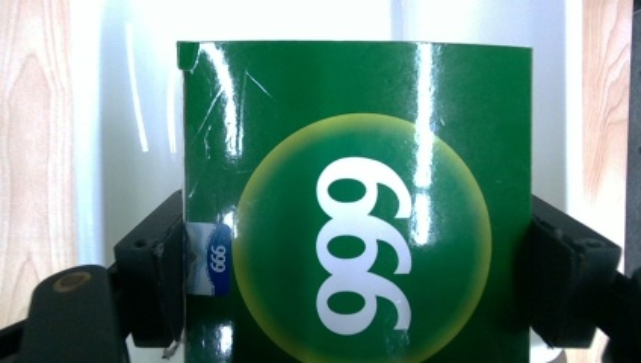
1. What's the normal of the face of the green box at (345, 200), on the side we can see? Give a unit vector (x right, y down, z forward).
x=0.02, y=0.05, z=-1.00
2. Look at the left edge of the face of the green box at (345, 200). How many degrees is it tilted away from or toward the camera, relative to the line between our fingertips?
1 deg toward
